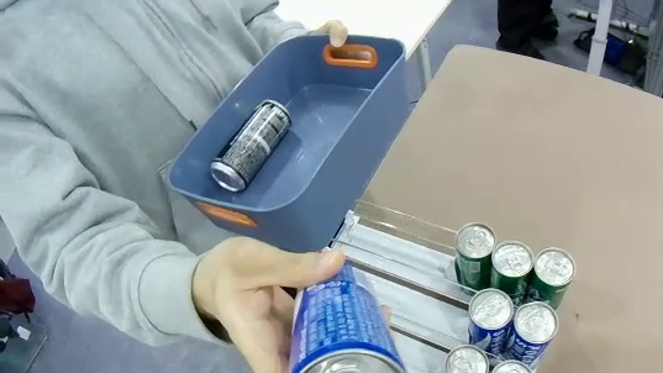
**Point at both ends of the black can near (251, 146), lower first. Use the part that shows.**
(222, 187) and (282, 105)

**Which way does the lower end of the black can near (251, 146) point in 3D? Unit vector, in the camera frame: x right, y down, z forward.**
(-0.48, 0.77, -0.42)

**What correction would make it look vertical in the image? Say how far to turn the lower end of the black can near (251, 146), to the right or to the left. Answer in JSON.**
{"turn": "right", "degrees": 36}

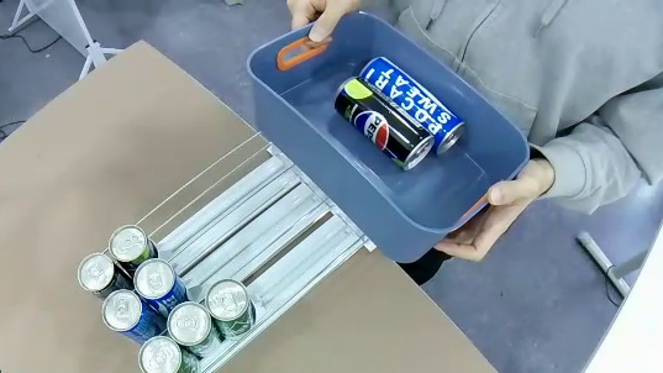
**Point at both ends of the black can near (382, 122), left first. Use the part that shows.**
(340, 88) and (423, 158)

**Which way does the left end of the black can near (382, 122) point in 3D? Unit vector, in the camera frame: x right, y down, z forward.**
(-0.69, -0.66, 0.31)

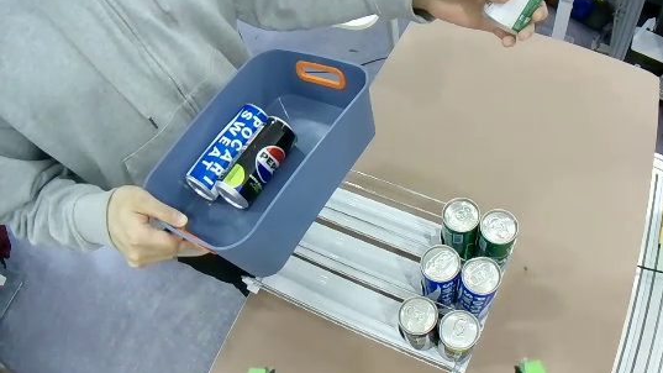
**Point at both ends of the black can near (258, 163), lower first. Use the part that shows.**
(228, 202) and (288, 125)

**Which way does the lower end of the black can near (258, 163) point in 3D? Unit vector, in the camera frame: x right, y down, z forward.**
(-0.53, 0.77, -0.35)

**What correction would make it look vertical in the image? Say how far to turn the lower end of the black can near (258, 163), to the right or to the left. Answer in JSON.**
{"turn": "right", "degrees": 38}

